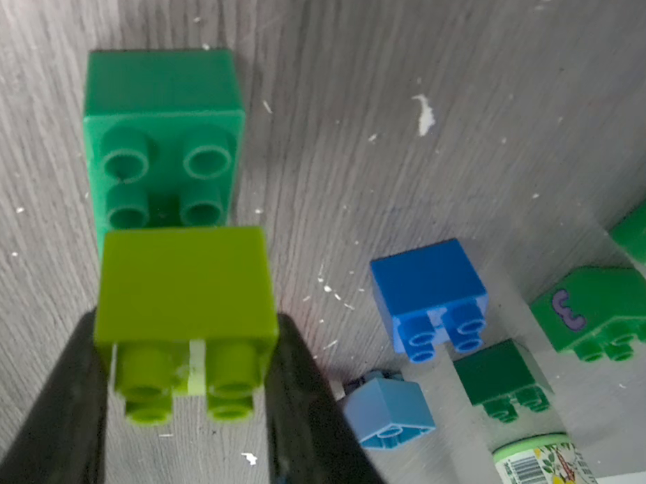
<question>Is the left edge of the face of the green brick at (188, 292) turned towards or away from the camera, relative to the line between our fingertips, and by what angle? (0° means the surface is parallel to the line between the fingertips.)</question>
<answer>towards the camera by 2 deg</answer>
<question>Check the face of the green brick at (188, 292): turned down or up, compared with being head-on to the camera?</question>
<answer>up</answer>
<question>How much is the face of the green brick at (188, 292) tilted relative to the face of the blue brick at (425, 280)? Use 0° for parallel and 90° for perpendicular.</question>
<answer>21 deg</answer>
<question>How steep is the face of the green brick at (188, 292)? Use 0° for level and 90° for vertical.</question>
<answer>84 deg</answer>
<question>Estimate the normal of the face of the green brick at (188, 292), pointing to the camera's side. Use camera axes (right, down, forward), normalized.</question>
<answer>x=0.24, y=-0.43, z=-0.87</answer>
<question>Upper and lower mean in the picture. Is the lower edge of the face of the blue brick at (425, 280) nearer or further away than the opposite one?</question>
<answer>nearer</answer>
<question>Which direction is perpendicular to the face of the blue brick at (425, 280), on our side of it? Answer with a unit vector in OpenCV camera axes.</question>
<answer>x=-0.12, y=-0.43, z=-0.89</answer>
